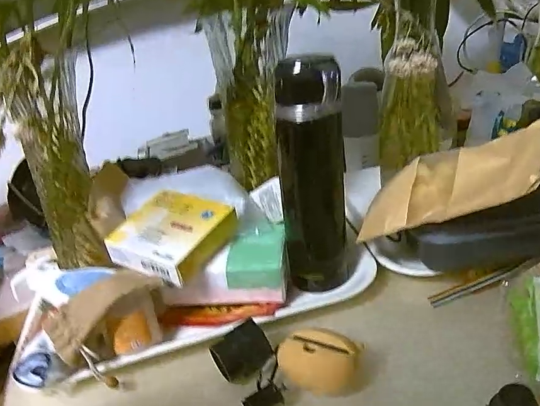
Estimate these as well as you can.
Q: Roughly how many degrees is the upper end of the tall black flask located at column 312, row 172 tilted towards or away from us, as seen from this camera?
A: Towards by 23°.
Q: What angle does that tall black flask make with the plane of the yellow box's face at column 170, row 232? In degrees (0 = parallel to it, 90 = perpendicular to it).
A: 81°.
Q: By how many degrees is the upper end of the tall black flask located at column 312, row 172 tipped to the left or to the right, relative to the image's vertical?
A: Left by 3°.
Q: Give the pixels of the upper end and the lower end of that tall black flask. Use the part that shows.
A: column 307, row 54 and column 322, row 291
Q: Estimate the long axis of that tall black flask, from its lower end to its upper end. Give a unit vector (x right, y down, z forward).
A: x=-0.13, y=-0.90, z=-0.42
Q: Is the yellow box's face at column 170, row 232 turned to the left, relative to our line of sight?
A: Yes.
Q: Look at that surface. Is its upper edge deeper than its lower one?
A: Yes.
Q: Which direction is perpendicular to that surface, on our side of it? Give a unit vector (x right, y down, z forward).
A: x=-0.12, y=-0.82, z=-0.56
